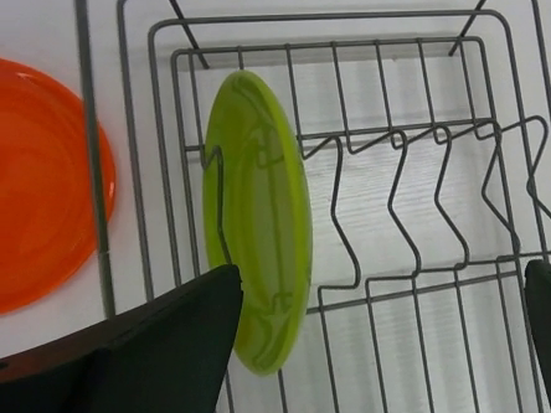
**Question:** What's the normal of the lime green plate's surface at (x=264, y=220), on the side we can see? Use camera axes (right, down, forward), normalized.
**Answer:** x=-0.93, y=0.06, z=-0.37

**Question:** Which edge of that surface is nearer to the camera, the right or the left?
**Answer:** the right edge

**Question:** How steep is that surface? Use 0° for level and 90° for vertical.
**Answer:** 68 degrees

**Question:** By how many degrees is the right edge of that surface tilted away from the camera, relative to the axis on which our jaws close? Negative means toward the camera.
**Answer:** -53

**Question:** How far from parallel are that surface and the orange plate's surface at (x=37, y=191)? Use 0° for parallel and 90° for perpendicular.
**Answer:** 67 degrees

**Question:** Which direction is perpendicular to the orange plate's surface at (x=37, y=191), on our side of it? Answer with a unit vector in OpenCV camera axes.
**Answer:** x=-0.04, y=-0.11, z=-0.99

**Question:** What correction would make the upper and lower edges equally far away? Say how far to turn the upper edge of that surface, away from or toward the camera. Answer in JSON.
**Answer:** {"turn": "toward", "degrees": 8}

